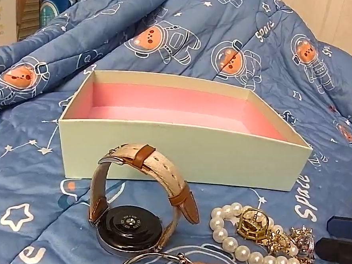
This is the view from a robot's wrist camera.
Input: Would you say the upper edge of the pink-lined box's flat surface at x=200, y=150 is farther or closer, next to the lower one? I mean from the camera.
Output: closer
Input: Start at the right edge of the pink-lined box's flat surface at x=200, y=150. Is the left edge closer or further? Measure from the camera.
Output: closer
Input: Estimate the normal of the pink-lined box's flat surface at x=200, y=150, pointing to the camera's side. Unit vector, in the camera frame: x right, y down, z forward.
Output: (0.13, 0.45, -0.88)
